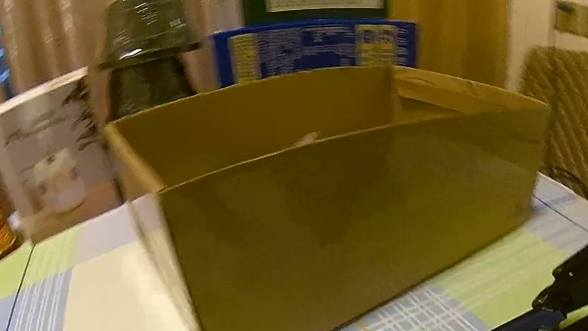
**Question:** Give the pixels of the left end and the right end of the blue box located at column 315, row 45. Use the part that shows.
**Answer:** column 215, row 61 and column 416, row 42

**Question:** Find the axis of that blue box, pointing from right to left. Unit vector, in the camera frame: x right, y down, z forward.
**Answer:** (-0.96, 0.21, -0.21)

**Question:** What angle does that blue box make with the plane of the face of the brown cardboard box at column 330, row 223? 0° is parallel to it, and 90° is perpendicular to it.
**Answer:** 17 deg.

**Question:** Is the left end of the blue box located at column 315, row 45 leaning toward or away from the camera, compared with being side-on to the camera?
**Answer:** Toward.

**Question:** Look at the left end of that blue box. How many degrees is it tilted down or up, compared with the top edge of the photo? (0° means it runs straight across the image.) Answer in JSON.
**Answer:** {"direction": "down", "degrees": 6}

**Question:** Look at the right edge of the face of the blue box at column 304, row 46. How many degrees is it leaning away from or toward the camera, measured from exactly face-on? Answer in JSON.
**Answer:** {"direction": "away", "degrees": 17}

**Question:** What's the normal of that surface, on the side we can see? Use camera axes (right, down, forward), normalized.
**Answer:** (0.27, 0.33, -0.90)

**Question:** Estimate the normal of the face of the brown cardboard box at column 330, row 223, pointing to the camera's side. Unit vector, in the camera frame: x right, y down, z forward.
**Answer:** (0.54, 0.23, -0.81)

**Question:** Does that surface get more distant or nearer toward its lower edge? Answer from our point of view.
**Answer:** More distant.

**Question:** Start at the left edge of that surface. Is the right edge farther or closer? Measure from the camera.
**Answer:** Farther.

